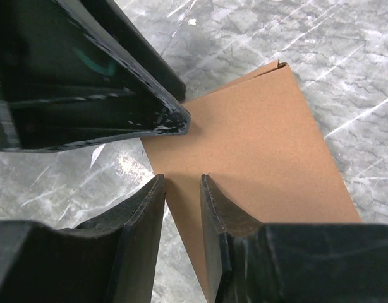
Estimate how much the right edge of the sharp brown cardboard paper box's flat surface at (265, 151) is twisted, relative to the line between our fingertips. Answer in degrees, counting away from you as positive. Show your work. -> Normal (right, down, forward): [-0.02, -0.06, -1.00]
Line between the fingertips: [1.00, 0.00, 0.00]
Result: -1
